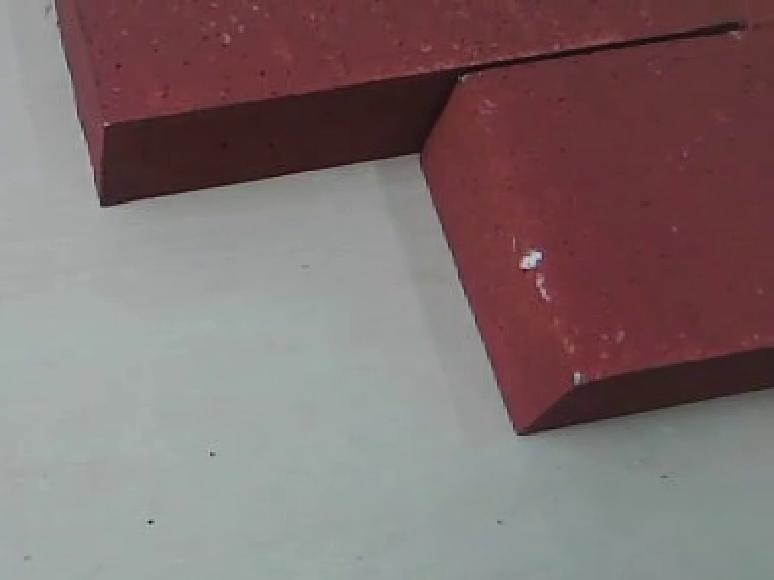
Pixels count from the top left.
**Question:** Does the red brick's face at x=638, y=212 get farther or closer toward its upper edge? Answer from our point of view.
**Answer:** farther

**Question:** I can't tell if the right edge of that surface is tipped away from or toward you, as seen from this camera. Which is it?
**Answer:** away from me

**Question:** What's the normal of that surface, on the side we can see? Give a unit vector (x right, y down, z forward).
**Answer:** (0.25, -0.45, -0.86)

